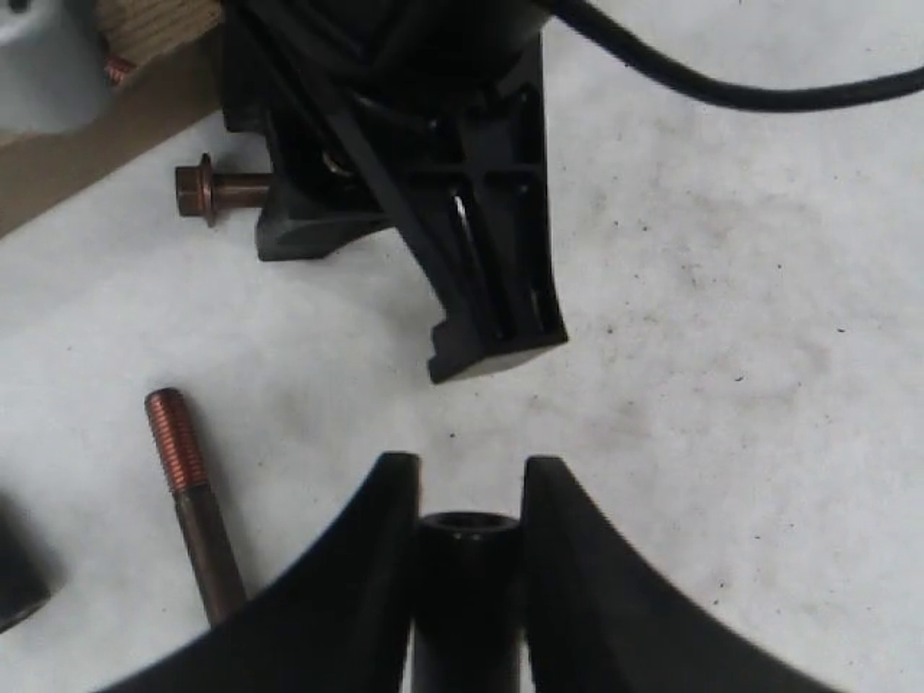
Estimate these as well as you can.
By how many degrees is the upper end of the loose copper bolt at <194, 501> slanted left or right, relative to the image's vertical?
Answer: 16 degrees left
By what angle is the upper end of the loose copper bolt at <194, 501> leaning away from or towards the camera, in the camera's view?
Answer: 7 degrees away
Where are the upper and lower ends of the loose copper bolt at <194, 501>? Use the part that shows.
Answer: <162, 389> and <227, 619>
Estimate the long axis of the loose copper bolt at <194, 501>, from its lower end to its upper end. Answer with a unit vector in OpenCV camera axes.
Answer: (-0.37, -0.91, 0.20)
